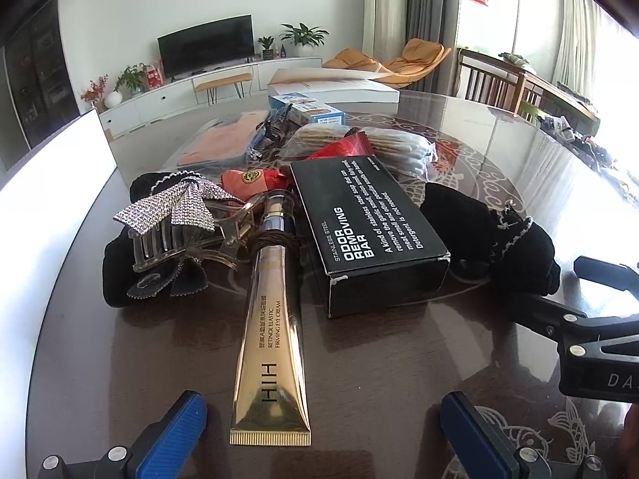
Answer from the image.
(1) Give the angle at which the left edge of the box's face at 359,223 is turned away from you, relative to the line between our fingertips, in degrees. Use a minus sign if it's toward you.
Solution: 2
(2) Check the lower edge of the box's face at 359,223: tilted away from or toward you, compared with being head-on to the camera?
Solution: toward
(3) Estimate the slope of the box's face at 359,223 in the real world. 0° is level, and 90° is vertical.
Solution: 1°
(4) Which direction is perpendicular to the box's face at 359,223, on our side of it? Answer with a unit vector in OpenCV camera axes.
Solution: [-0.03, -0.73, -0.68]
